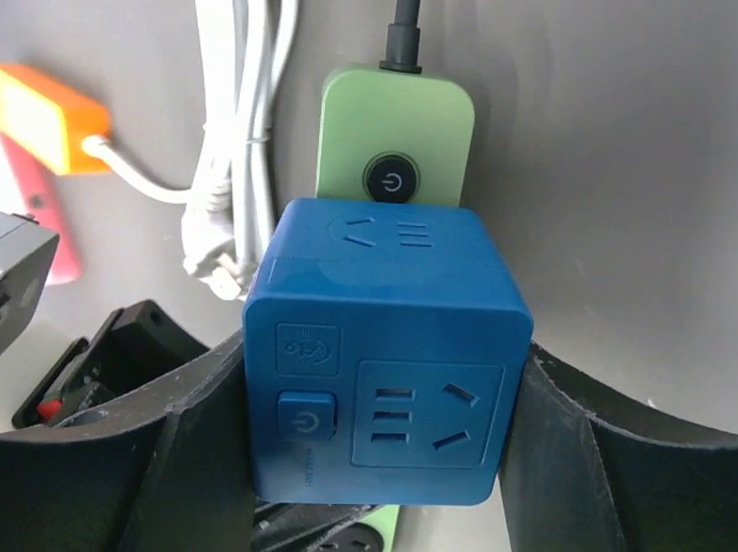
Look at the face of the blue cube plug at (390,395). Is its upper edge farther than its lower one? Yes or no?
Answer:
no
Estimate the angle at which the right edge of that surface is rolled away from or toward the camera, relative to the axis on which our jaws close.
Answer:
2 degrees away
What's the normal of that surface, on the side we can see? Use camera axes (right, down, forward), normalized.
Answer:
x=-0.01, y=0.42, z=-0.91
